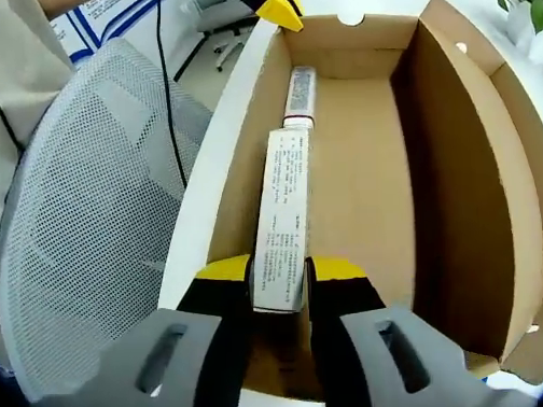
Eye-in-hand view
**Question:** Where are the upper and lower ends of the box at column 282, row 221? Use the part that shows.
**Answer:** column 289, row 128 and column 275, row 313

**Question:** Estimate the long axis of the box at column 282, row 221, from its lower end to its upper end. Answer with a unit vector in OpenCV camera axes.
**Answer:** (0.09, -0.94, 0.32)

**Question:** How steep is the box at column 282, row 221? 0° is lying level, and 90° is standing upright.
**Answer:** 1°

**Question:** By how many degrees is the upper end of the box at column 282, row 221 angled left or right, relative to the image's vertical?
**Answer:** 4° right

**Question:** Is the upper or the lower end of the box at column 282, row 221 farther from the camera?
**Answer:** Upper

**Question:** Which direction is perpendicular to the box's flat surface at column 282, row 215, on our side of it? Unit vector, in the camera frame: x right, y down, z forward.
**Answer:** (-0.18, -0.34, -0.92)

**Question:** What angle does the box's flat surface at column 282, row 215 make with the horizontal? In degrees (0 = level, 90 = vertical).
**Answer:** 5°

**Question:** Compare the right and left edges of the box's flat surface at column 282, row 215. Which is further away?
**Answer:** Left

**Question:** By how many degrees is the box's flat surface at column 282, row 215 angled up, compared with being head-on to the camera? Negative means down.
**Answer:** 17

